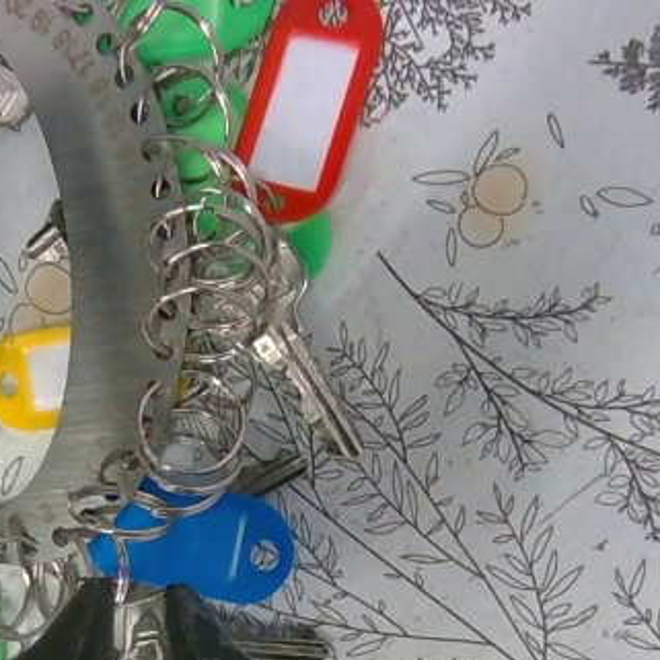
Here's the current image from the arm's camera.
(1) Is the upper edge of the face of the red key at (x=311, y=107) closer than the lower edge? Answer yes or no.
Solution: No
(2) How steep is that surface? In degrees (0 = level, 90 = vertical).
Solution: 8 degrees
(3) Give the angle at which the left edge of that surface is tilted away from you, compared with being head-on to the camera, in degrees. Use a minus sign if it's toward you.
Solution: -3
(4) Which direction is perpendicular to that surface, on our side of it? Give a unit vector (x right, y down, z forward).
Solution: x=0.08, y=-0.20, z=-0.98
